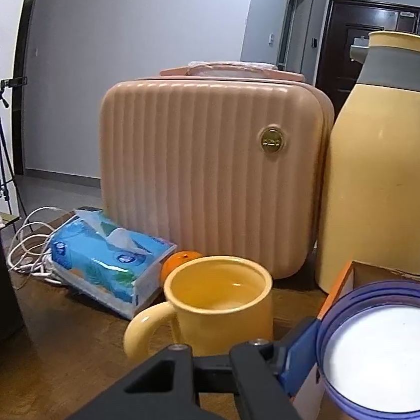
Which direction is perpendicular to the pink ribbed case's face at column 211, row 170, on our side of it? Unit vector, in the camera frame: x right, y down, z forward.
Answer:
[-0.42, 0.31, -0.85]
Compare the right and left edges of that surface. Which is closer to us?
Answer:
the right edge
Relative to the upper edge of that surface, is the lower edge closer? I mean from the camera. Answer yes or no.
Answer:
no
